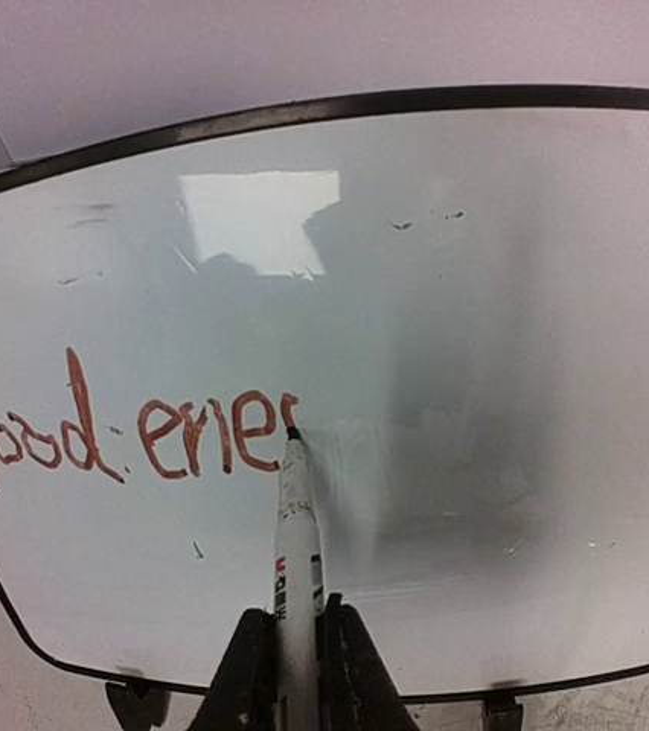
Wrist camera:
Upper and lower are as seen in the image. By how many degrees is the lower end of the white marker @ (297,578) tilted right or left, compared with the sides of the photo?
Right by 1 degree
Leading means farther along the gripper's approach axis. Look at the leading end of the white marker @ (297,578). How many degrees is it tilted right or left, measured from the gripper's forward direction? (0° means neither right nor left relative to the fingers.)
0 degrees
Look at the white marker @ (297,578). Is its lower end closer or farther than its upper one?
Closer
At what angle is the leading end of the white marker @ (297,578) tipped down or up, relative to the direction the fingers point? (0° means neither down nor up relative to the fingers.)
Down by 4 degrees
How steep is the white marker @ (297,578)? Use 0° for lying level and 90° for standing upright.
28 degrees
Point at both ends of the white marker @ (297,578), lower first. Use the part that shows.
(298,730) and (295,427)
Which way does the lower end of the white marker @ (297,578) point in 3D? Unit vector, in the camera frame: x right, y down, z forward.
(0.06, 0.37, -0.93)
